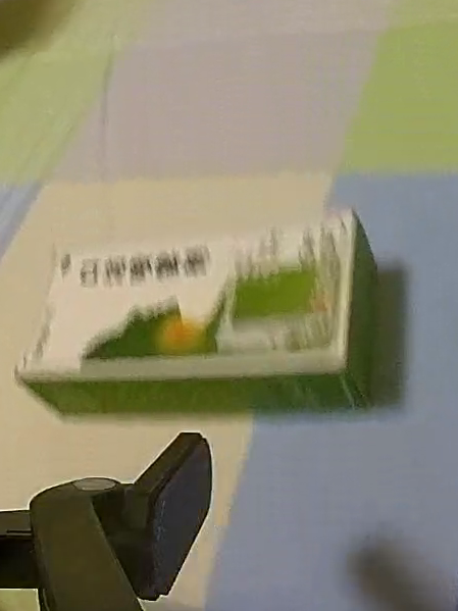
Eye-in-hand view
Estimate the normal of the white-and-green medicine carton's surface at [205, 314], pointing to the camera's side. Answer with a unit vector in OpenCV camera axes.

x=-0.36, y=-0.51, z=-0.78

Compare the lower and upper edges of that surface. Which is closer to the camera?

the lower edge

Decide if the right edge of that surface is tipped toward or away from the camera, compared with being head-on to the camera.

toward the camera

